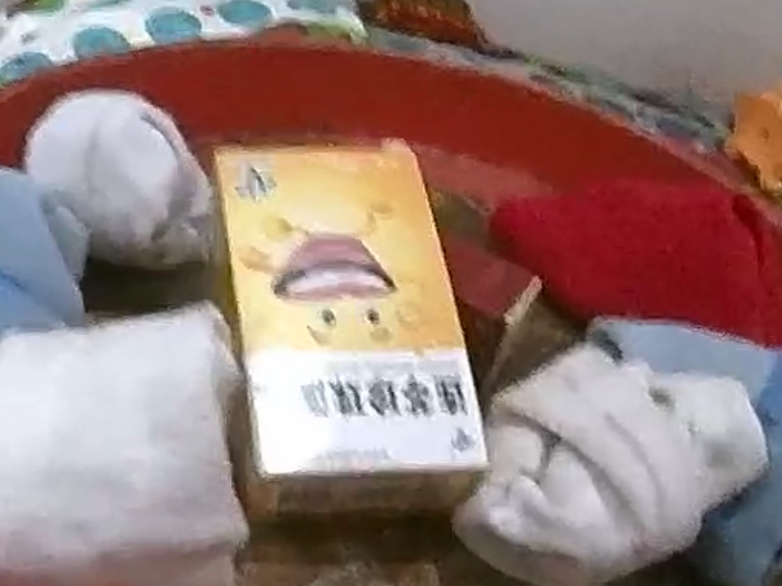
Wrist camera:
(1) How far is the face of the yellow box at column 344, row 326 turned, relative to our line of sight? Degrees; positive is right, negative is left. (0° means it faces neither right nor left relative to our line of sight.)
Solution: 13
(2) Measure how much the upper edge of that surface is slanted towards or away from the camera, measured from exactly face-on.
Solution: away from the camera by 32 deg
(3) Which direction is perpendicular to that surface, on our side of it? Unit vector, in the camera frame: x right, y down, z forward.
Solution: (0.23, -0.55, -0.80)
